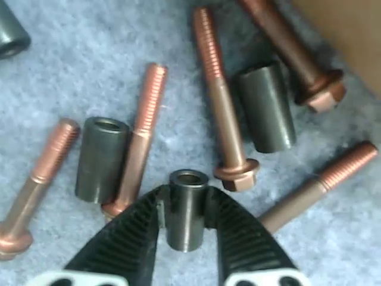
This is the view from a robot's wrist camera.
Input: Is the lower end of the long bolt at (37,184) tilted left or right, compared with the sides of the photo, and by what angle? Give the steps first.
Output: Ends: lower (0,259); upper (71,119)
Result: left by 27 deg
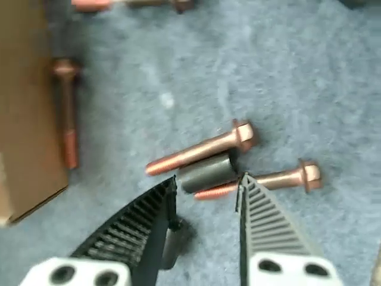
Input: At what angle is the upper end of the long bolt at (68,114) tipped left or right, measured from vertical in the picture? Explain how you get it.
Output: Ends: upper (65,58); lower (71,168)
Result: left by 3 deg
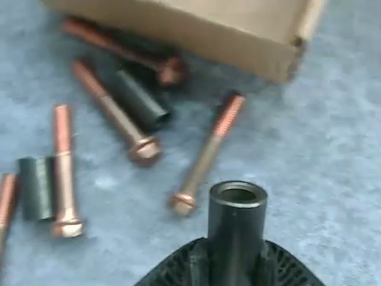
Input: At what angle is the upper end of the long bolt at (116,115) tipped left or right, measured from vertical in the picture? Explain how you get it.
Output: Ends: upper (73,61); lower (154,162)
Result: left by 39 deg
